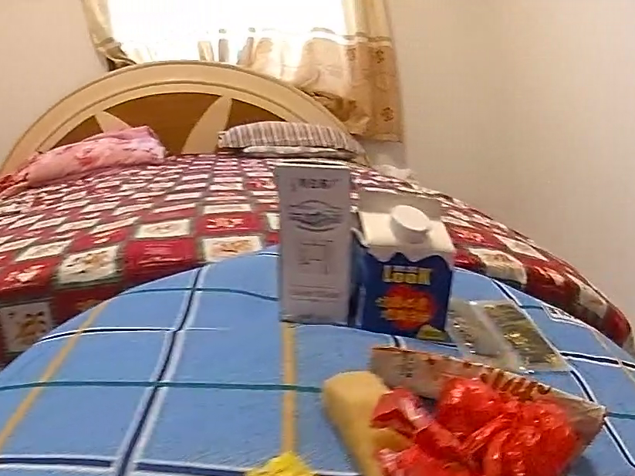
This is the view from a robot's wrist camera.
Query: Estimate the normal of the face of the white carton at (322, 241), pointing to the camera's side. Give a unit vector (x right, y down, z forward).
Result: x=0.04, y=0.21, z=-0.98
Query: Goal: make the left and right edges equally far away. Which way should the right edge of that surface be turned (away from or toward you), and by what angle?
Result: turn it toward me by 3 deg
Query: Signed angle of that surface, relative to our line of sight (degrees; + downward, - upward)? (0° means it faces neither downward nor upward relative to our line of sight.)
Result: 13
